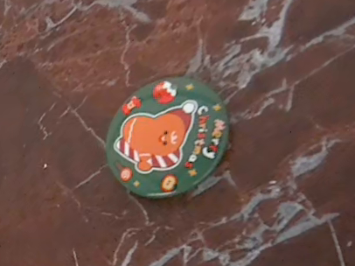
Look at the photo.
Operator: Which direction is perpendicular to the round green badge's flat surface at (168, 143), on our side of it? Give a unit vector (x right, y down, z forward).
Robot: x=-0.24, y=-0.41, z=-0.88
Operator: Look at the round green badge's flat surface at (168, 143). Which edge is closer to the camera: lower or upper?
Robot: The lower edge.
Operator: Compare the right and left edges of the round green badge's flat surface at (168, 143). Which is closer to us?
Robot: The right edge.
